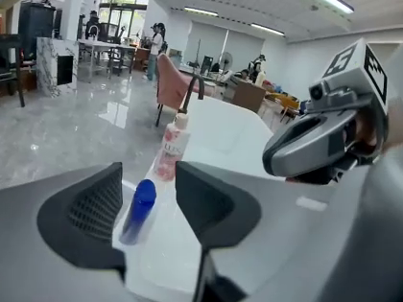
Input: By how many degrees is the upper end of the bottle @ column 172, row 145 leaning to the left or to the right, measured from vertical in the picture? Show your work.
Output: Ends: upper column 183, row 113; lower column 160, row 179
Result: 19 degrees right
